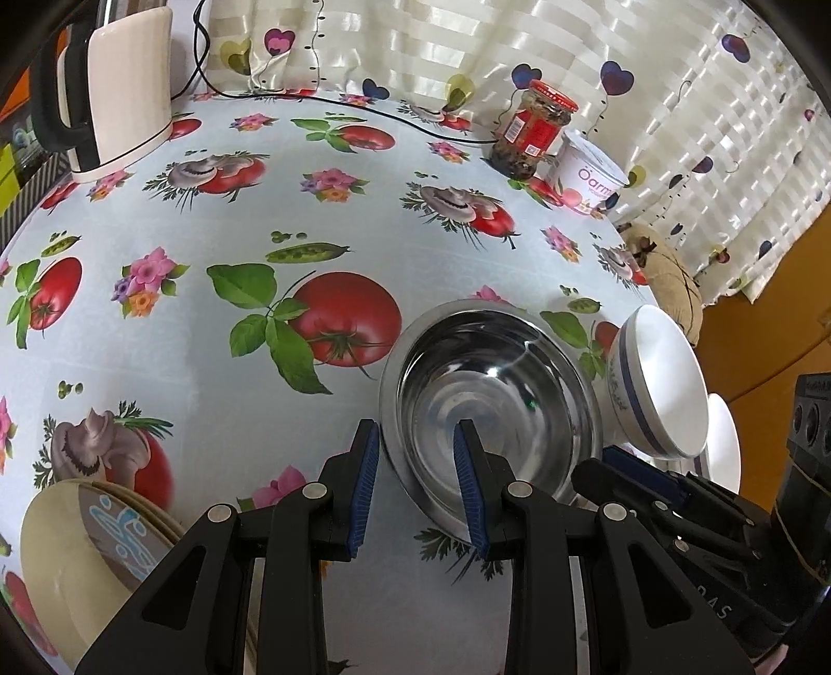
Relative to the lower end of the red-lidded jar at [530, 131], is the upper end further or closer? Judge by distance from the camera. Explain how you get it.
Ends: upper [555, 88]; lower [505, 175]
Axis, lower to upper (right, down, forward): [0.28, -0.48, -0.83]
Result: Closer
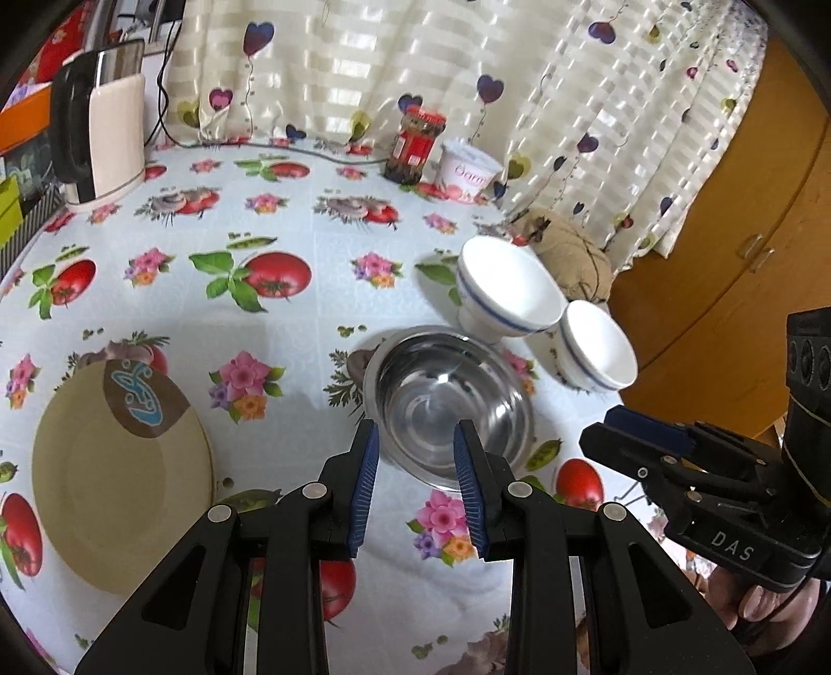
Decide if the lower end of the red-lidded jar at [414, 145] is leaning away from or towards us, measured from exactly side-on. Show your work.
Ends: lower [399, 184]; upper [430, 108]
Axis, upper to lower (right, down, forward): [-0.34, 0.59, 0.73]
Result: Away
